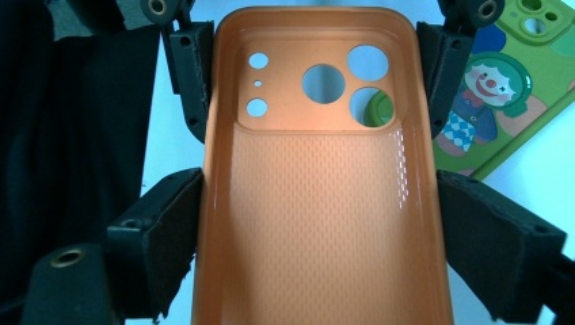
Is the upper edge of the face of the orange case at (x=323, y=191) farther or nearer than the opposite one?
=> Farther.
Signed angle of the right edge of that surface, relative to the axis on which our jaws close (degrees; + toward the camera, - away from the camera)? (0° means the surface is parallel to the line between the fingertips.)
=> 1
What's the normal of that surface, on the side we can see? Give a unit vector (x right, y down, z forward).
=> (-0.02, -0.30, -0.95)
